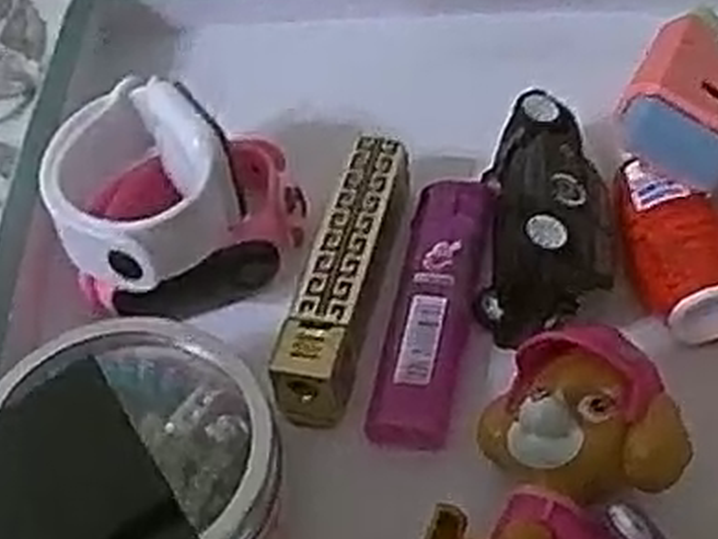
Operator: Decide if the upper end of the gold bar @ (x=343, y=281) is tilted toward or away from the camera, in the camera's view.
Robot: Away.
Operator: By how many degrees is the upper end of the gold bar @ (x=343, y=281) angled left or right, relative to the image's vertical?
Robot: Right by 20 degrees.
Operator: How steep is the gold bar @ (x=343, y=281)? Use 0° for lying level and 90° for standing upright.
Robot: 0 degrees.
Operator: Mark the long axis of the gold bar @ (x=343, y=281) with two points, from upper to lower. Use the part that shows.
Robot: (x=396, y=139) and (x=292, y=424)
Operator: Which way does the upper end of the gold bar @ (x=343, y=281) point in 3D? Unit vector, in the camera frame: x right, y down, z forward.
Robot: (0.27, -0.75, 0.60)
